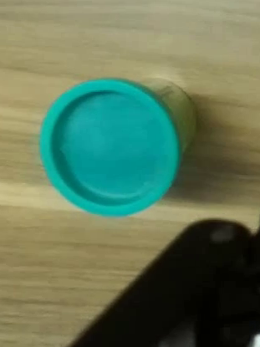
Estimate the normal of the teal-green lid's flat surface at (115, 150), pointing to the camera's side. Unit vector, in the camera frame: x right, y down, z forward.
[-0.37, 0.26, -0.89]
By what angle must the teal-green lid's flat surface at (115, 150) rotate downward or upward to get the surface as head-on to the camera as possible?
Turn it 14° upward
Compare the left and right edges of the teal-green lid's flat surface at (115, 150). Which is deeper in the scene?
The left edge
